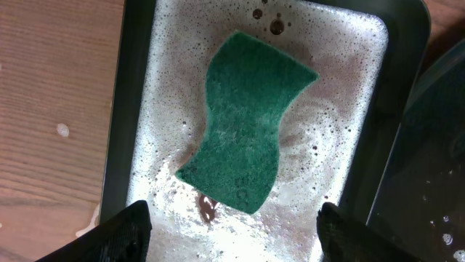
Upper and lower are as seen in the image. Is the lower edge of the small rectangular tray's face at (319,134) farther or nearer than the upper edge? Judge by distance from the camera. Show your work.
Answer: Normal (right, down, forward): x=0.00, y=0.17, z=-0.99
Result: farther
